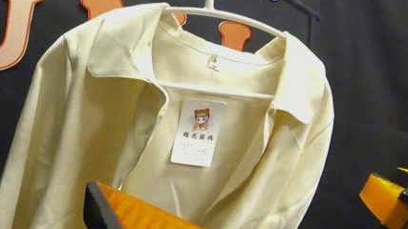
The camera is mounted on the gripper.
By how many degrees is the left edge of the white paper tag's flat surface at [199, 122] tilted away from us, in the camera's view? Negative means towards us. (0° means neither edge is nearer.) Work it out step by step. Normal (right, down, forward): (0.11, 0.20, -0.97)
Result: -6
